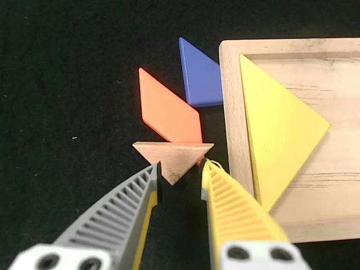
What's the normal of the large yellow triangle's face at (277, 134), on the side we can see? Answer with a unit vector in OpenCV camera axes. x=-0.02, y=-0.22, z=-0.98
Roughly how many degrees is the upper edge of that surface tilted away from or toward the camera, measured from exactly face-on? away by 13 degrees
